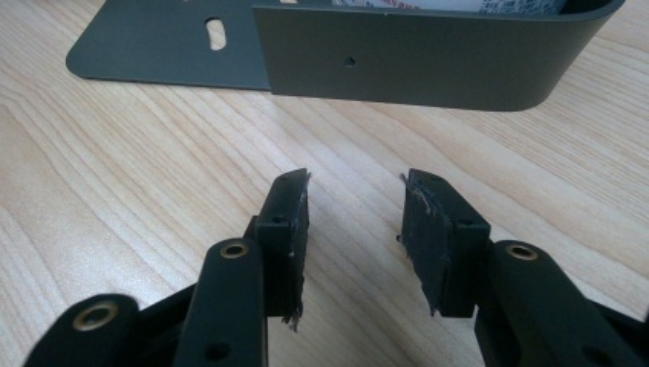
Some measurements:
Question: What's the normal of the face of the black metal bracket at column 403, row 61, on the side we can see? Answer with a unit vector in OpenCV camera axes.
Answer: x=-0.11, y=0.87, z=-0.48

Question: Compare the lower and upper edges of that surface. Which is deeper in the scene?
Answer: the lower edge

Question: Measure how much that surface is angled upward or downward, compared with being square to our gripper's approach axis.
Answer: downward by 43 deg

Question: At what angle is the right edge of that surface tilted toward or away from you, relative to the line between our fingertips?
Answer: toward me by 6 deg

